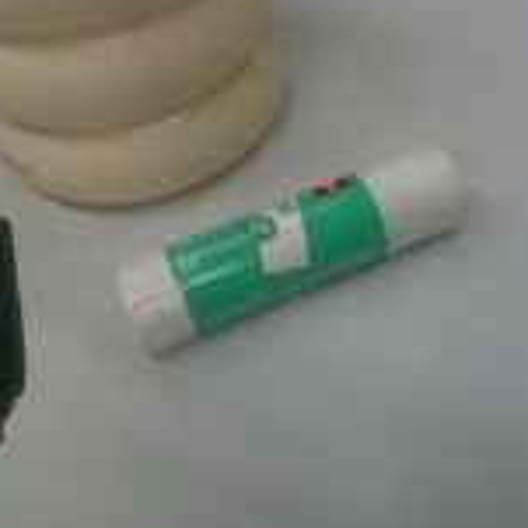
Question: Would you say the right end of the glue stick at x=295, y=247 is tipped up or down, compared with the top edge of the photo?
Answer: up

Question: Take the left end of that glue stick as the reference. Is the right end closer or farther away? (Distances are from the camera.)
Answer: farther away

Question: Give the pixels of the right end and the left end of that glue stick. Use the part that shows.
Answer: x=459, y=181 and x=128, y=314

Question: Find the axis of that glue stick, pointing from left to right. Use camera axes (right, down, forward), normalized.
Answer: x=0.92, y=-0.37, z=0.15

